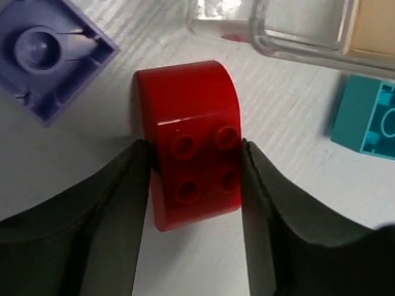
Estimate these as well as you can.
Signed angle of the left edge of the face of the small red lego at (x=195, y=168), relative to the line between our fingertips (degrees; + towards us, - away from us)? 19
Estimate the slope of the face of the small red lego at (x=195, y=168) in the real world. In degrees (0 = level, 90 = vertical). 5°
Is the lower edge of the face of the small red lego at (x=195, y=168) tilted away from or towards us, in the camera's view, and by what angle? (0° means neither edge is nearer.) Away from us by 25°
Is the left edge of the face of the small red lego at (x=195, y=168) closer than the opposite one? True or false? True
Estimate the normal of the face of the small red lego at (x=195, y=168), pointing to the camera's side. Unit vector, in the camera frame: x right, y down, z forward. x=0.30, y=0.36, z=-0.88
